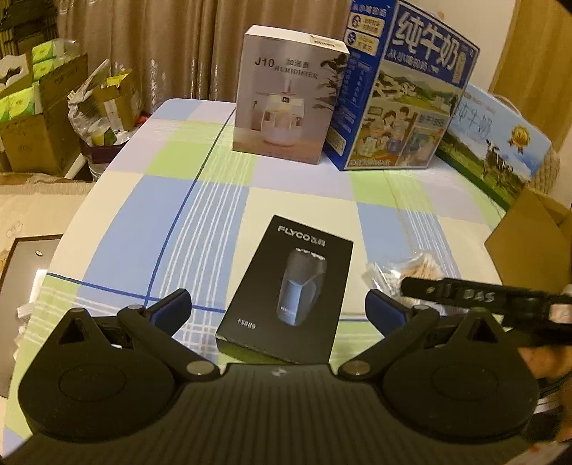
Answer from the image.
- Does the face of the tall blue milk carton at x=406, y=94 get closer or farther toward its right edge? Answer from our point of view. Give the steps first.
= Normal (right, down, forward): [0.34, 0.73, -0.59]
Result: farther
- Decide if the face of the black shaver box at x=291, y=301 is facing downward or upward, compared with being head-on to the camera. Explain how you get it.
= Normal (right, down, forward): [0.18, -0.65, -0.74]
Result: up
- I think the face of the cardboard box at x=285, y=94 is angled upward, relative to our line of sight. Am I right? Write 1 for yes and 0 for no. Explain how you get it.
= Normal (right, down, forward): [-0.04, 0.73, -0.68]
Result: 0
